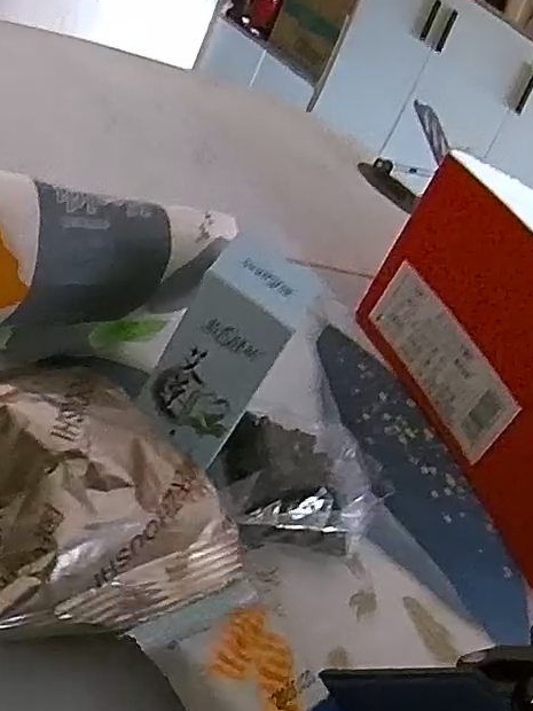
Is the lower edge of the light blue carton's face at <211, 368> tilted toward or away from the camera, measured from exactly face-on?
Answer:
Away
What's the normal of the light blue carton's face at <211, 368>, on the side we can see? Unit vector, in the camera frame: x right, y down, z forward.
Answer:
[-0.22, 0.32, -0.92]
